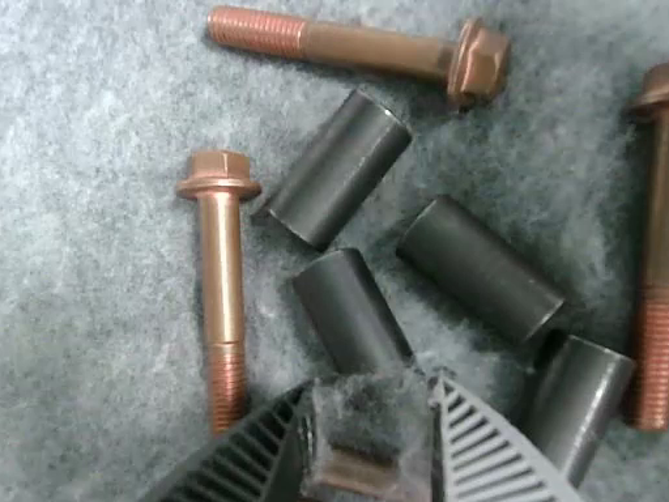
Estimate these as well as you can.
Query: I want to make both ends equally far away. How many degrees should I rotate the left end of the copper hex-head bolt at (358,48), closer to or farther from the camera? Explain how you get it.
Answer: Ends: left (208,22); right (506,73)
Axis, right to left (right, down, forward): (-0.90, -0.26, 0.36)
Result: Turn it 24 degrees closer to the camera.
